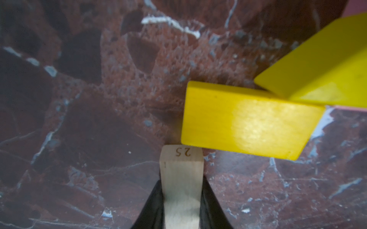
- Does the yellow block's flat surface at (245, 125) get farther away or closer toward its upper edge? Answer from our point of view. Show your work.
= Normal (right, down, forward): [-0.06, 0.41, -0.91]
Result: closer
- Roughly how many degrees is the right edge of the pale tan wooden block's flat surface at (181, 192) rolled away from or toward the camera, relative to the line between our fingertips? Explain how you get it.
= Normal (right, down, forward): [-0.03, 0.35, -0.94]
Line between the fingertips: [1.00, 0.00, 0.00]
Result: 2 deg toward the camera
